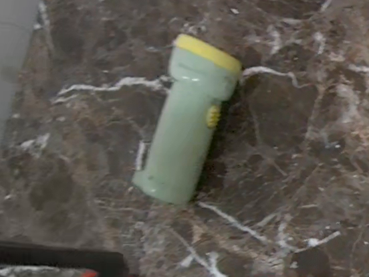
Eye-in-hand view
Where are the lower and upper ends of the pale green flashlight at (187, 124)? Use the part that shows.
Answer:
(164, 201) and (210, 45)
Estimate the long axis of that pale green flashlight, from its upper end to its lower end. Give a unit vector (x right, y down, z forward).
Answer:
[-0.31, 0.94, 0.13]
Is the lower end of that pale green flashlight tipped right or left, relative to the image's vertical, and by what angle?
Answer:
left by 16°
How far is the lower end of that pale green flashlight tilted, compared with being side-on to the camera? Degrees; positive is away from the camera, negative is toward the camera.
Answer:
6
